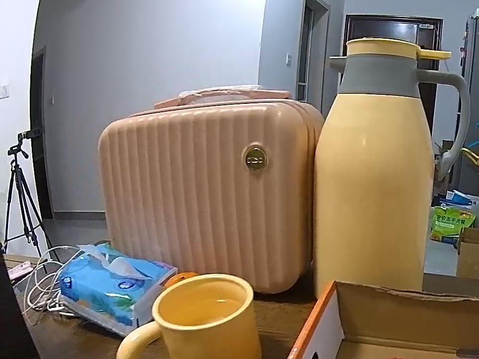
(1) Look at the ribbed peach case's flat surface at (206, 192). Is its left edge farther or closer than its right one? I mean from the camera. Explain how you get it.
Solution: Normal (right, down, forward): (-0.42, 0.20, -0.88)
Result: farther
